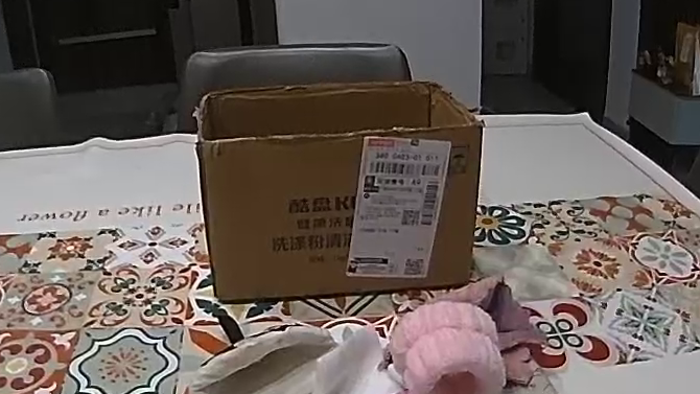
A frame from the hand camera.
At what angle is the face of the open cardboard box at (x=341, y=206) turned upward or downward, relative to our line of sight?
26 degrees downward

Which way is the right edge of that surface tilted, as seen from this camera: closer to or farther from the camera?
farther from the camera

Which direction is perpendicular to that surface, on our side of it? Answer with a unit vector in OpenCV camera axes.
x=0.16, y=0.42, z=-0.89

